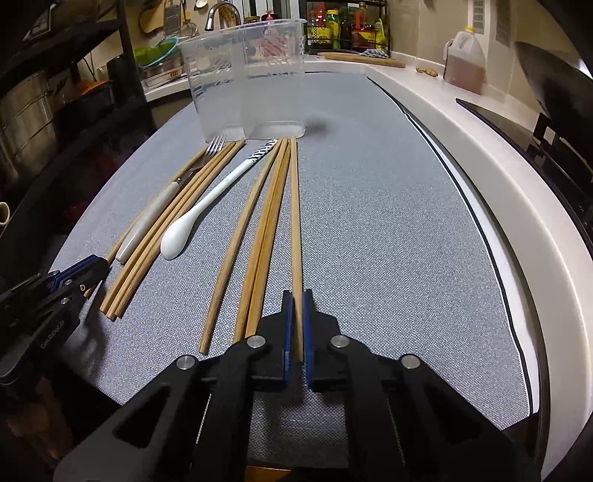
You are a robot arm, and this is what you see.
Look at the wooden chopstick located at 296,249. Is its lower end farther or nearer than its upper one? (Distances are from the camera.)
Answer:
nearer
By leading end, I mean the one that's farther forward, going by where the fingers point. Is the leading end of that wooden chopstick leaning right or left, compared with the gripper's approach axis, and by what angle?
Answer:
left by 1 deg
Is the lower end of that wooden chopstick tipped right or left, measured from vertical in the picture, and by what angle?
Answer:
right by 2 deg
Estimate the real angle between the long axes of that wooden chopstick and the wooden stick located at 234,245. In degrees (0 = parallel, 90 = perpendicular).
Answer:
9 deg
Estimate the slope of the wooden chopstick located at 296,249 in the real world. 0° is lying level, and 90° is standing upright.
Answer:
1 deg
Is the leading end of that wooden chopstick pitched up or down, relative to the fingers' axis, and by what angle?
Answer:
up by 36 deg
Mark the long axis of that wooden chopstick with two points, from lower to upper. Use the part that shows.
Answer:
299,361 and 293,136
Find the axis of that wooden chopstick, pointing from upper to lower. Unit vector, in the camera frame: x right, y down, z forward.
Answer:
[0.02, 0.77, -0.64]
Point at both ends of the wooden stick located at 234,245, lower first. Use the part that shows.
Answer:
200,353 and 278,140
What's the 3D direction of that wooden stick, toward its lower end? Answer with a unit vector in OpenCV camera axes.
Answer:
[-0.14, 0.78, -0.61]
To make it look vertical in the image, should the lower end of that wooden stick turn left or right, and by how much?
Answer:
turn it right by 20 deg
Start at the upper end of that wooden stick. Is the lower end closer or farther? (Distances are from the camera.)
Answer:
closer
